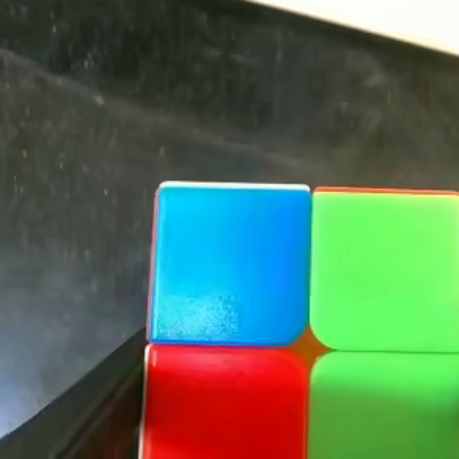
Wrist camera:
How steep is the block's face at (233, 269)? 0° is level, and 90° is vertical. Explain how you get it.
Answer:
Normal (right, down, forward): (-0.12, -0.13, -0.98)
Up: (0.14, -0.11, -0.98)
Result: 15 degrees
